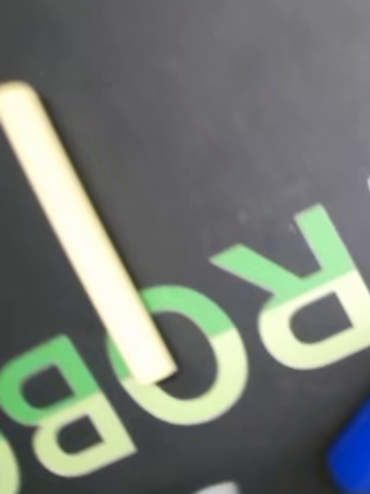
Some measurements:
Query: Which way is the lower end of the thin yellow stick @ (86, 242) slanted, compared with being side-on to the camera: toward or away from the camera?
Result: toward
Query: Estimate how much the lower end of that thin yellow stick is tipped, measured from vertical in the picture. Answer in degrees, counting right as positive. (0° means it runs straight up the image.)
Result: 27
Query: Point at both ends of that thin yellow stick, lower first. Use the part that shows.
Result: (160, 380) and (7, 83)
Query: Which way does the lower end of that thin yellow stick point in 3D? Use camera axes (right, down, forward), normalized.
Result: x=0.40, y=0.91, z=-0.10
